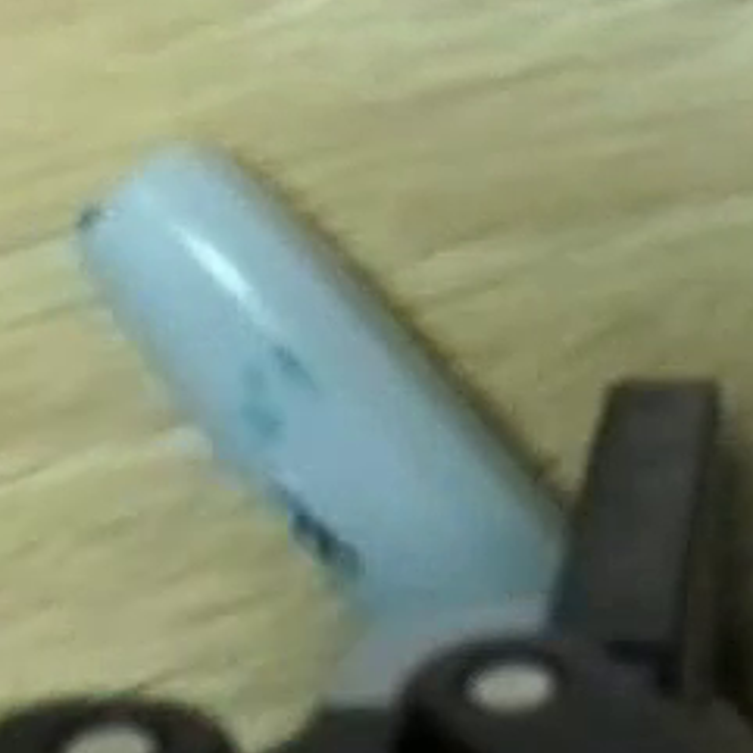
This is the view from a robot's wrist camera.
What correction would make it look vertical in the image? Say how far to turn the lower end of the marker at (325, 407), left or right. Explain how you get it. Ends: lower (510, 644); upper (136, 164)
Result: turn it 38 degrees left
